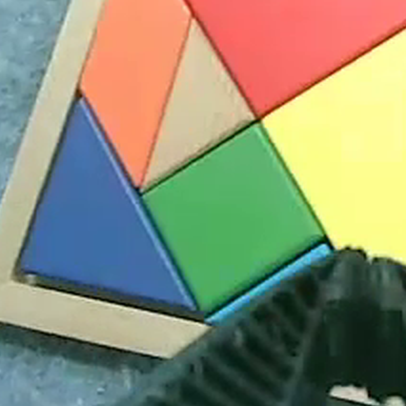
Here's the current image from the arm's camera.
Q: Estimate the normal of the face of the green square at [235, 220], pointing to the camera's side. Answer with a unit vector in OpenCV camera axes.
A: x=-0.32, y=-0.16, z=-0.93
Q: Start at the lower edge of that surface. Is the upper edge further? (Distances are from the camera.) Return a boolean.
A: True
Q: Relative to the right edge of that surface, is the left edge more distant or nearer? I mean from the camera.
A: More distant.
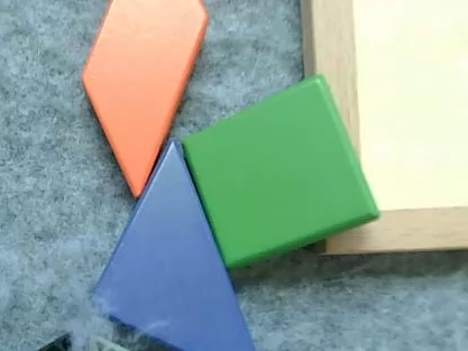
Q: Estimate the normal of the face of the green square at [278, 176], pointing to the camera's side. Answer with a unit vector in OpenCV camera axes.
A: x=-0.22, y=-0.20, z=-0.96
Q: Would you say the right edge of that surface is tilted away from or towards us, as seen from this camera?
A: Towards us.
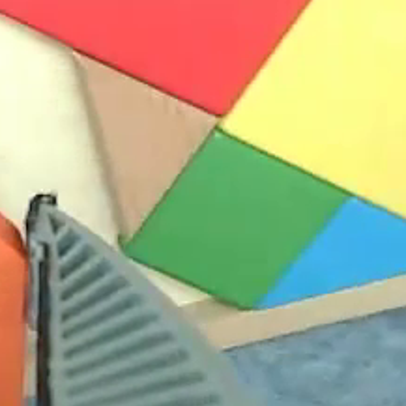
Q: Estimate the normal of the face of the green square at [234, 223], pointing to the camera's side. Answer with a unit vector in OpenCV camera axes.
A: x=0.27, y=0.54, z=-0.80
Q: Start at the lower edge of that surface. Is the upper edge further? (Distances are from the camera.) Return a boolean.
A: False
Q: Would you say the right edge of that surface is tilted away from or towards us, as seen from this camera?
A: Away from us.
